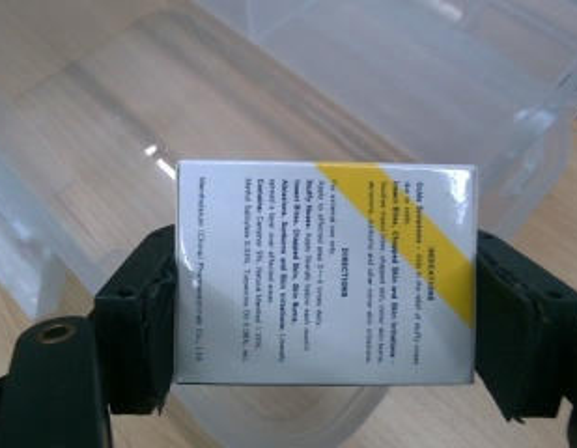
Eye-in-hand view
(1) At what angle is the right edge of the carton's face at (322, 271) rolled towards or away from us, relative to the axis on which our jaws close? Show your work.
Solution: Normal (right, down, forward): [0.02, -0.02, -1.00]
Line between the fingertips: [1.00, 0.01, 0.02]
Result: 0 deg
